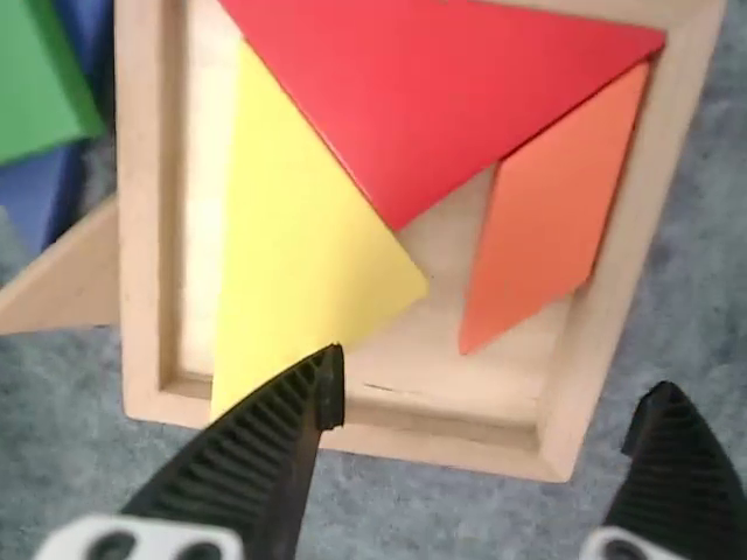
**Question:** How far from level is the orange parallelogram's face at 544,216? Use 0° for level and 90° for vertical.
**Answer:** 1 degree

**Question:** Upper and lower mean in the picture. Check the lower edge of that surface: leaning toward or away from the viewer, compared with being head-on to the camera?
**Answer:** away

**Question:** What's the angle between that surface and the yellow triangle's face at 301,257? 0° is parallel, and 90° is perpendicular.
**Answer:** 1 degree

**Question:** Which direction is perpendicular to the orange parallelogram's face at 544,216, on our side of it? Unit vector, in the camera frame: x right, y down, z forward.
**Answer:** [-0.07, 0.34, -0.94]

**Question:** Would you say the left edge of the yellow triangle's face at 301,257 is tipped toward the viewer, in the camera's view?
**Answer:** no

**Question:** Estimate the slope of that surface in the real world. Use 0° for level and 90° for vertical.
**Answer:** 2 degrees

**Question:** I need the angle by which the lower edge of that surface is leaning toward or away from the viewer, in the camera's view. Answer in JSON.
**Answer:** {"direction": "away", "degrees": 19}

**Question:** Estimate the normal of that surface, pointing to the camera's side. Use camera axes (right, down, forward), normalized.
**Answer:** [-0.09, 0.35, -0.93]

